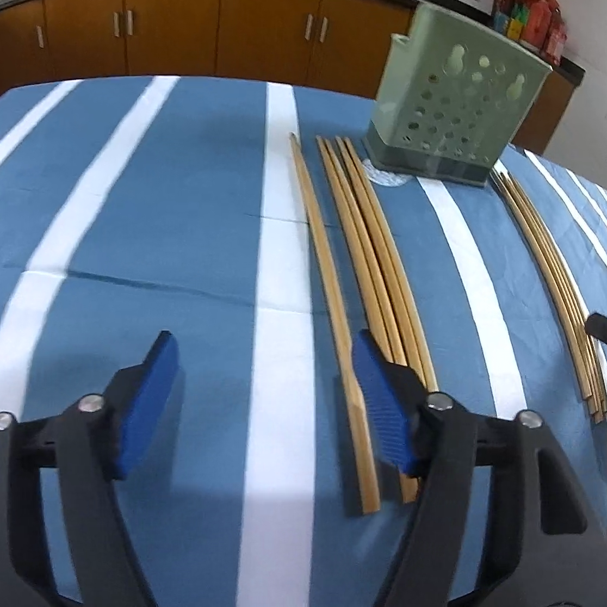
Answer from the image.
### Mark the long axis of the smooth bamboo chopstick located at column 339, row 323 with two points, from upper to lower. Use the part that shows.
column 292, row 134 and column 371, row 512

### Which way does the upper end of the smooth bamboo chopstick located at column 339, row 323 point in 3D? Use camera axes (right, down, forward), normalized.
x=-0.14, y=-0.85, z=0.50

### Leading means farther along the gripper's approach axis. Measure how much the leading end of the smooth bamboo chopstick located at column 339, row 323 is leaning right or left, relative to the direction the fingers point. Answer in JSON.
{"direction": "left", "degrees": 5}

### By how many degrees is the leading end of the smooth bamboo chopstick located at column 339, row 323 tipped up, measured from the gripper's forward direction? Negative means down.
35

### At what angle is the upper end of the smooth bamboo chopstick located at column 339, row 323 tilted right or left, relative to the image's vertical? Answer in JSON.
{"direction": "left", "degrees": 12}

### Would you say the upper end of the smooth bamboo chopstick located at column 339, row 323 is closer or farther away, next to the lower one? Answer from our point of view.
Farther away

